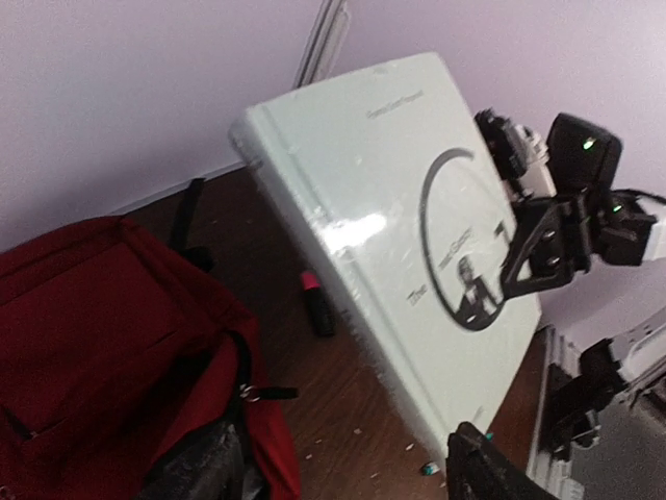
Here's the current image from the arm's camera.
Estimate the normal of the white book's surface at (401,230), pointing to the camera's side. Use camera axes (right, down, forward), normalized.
x=0.58, y=-0.10, z=-0.81

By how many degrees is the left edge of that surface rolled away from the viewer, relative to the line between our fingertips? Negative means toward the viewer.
-37

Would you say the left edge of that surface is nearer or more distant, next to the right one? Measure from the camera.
Nearer.

